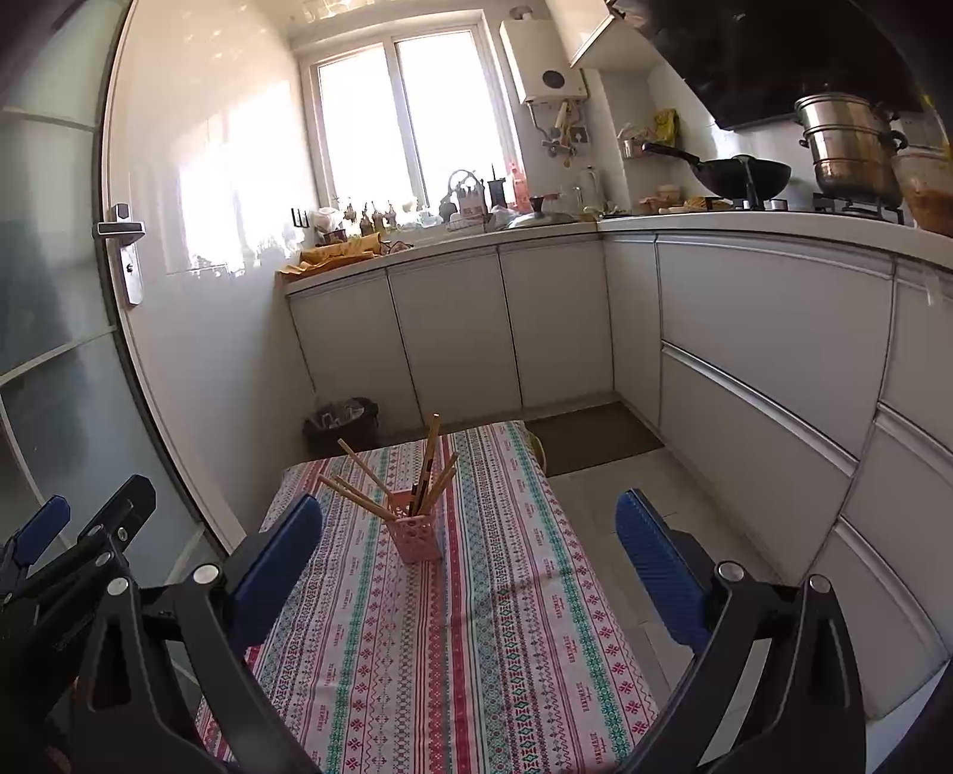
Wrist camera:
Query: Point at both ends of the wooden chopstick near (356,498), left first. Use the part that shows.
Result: (317,476) and (395,519)
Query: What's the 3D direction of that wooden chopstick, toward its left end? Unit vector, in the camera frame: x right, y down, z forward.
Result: x=-0.62, y=-0.57, z=-0.53
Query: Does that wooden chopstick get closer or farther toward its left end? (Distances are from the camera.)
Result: Closer
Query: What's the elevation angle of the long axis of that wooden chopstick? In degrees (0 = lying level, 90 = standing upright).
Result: 56 degrees
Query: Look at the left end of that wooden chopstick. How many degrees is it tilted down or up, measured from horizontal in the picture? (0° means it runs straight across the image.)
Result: Up by 28 degrees
